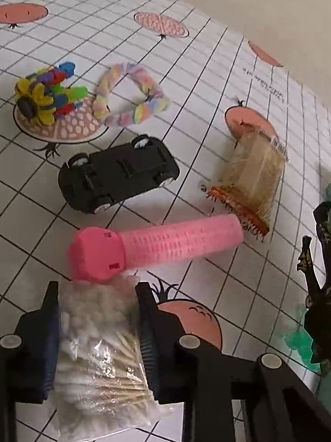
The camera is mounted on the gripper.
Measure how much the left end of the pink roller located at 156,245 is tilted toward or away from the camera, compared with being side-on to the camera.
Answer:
32° toward
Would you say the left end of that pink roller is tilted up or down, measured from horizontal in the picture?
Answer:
Down
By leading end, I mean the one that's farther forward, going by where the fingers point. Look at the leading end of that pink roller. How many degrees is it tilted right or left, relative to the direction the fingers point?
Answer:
72° right
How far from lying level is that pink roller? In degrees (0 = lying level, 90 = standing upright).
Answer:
5°
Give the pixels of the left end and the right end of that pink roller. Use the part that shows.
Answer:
68,261 and 242,226
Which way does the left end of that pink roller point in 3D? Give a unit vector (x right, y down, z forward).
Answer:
x=-0.84, y=0.13, z=-0.52
